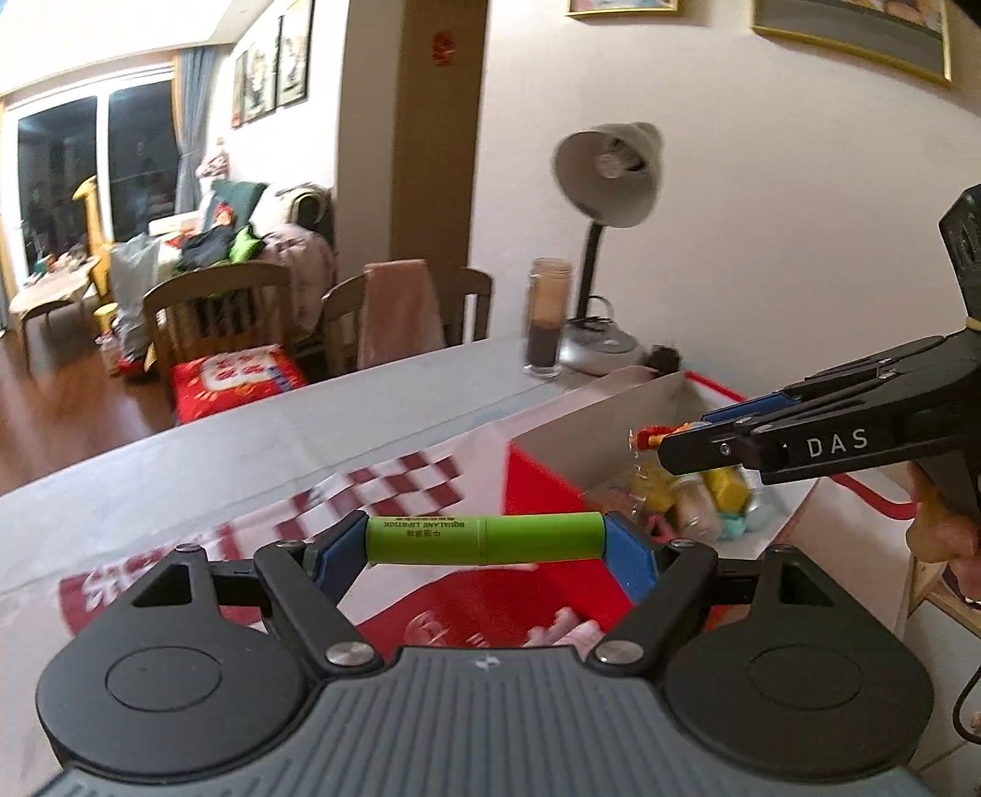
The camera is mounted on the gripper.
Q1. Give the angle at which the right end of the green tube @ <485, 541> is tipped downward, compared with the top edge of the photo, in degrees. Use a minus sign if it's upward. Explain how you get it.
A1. Ends: right <605, 535>; left <366, 540>
Result: -1

